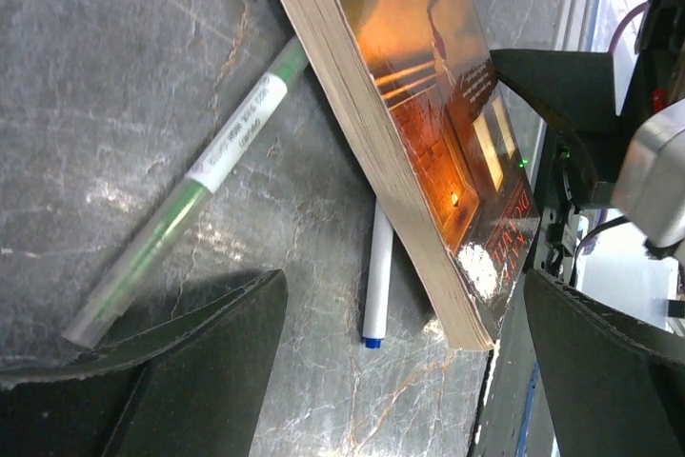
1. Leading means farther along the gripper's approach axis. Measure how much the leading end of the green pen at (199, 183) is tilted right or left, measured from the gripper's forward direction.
Right by 25°
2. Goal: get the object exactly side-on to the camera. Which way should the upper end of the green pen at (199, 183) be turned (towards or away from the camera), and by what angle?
Turn it towards the camera by 16°
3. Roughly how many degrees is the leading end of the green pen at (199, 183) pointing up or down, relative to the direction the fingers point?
Up by 14°
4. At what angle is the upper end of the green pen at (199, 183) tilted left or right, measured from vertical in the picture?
Right by 38°
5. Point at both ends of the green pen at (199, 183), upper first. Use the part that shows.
(305, 46) and (75, 343)
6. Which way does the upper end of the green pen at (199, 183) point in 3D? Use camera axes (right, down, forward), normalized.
(0.46, -0.82, 0.32)
